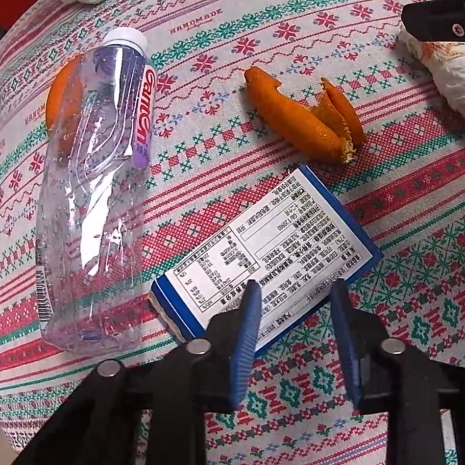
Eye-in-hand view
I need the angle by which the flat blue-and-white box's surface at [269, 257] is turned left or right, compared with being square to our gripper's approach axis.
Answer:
left by 1 degree
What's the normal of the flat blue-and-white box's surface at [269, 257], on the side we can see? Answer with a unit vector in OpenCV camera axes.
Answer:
[-0.21, -0.13, -0.97]
